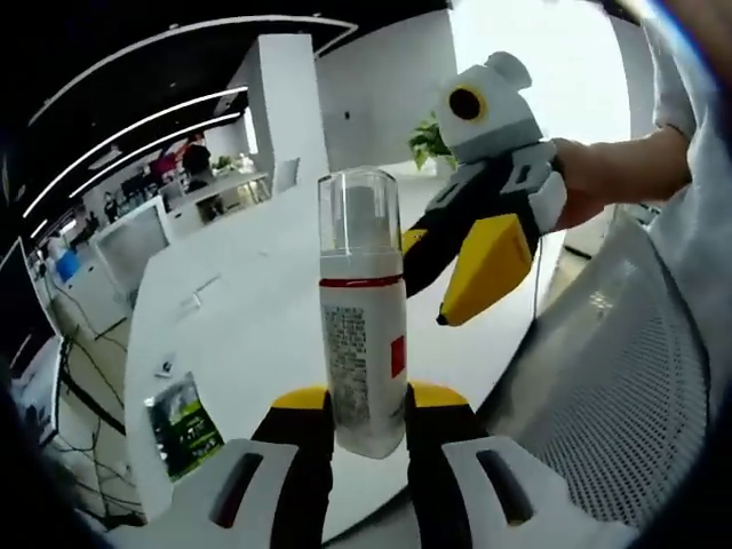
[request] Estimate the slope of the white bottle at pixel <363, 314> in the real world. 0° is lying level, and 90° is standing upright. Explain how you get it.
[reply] Ends: upper <356, 168>; lower <371, 458>
Axis, lower to upper (right, down, forward): x=-0.05, y=-1.00, z=-0.03
Up: x=-0.11, y=-0.82, z=-0.56
Result: 57°
